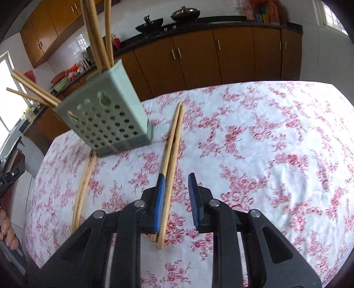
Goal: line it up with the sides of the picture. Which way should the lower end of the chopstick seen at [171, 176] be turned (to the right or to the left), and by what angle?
turn it to the right by 9°
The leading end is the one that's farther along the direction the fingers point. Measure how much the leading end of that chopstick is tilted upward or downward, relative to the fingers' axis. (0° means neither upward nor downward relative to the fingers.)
upward by 37°
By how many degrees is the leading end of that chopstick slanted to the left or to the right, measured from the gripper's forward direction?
to the right by 8°
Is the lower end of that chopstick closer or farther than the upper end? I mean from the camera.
closer
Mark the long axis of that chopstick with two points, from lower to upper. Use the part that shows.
[160, 249] and [182, 102]
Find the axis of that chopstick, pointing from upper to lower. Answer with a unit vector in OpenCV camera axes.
x=-0.12, y=0.78, z=-0.62
